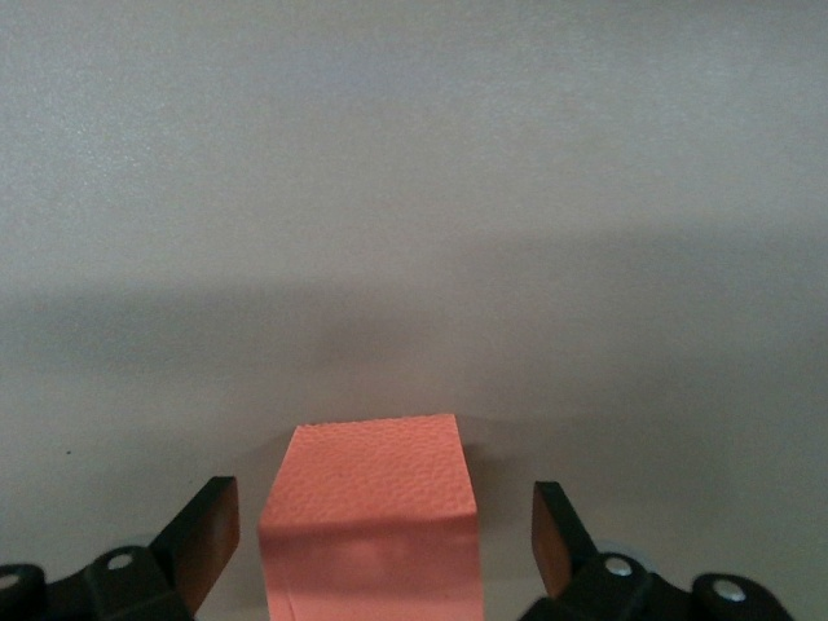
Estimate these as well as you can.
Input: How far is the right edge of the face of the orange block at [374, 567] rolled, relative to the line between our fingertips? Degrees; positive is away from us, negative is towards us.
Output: 2
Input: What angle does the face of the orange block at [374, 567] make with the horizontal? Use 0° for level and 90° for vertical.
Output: 3°
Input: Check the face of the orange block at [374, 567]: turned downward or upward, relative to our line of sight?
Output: Downward
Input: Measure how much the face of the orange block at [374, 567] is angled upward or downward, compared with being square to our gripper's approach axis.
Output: Downward by 5°
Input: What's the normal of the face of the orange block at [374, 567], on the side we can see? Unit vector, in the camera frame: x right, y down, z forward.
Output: [0.02, 0.16, -0.99]
